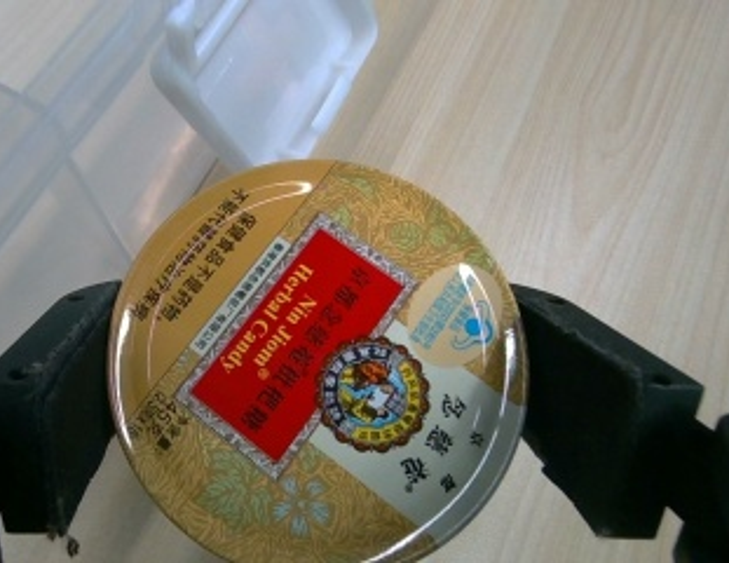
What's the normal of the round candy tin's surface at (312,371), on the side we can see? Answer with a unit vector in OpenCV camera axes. (0.17, -0.19, -0.97)
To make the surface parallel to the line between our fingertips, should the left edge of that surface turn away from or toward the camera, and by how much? Turn it 1° toward the camera
